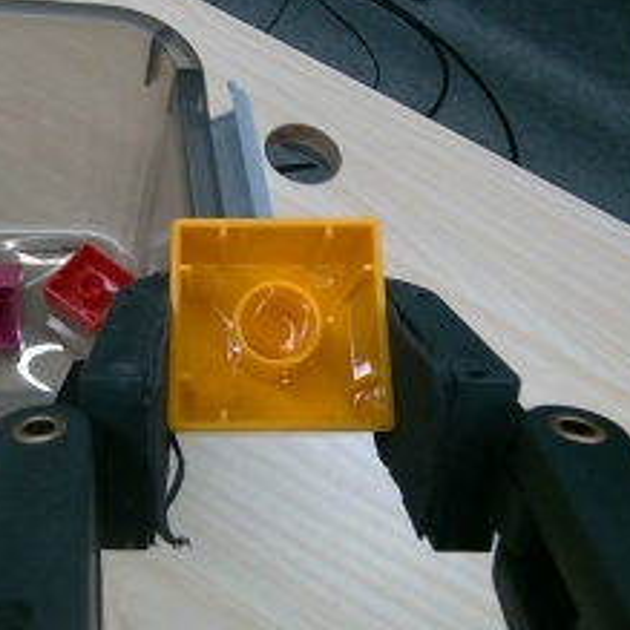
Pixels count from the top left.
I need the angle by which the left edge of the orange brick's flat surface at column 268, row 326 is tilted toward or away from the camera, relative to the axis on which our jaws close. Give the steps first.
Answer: Normal (right, down, forward): [0.15, -0.30, -0.94]
Line between the fingertips: [0.99, 0.00, 0.16]
Result: 0 deg
